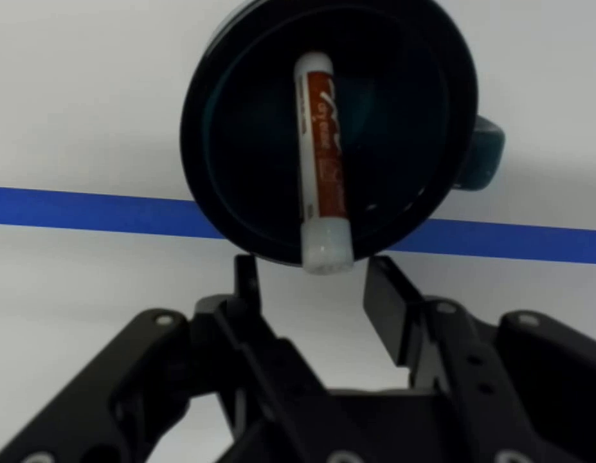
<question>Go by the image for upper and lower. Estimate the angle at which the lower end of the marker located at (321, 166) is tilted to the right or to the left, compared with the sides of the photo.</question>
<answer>5° right</answer>
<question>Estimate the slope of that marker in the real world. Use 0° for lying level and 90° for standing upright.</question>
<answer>47°</answer>
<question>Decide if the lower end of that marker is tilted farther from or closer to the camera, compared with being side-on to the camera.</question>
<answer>closer</answer>
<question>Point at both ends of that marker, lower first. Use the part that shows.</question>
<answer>(331, 274) and (311, 51)</answer>
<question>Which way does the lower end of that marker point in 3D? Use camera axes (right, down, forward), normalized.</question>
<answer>[0.06, 0.94, -0.33]</answer>
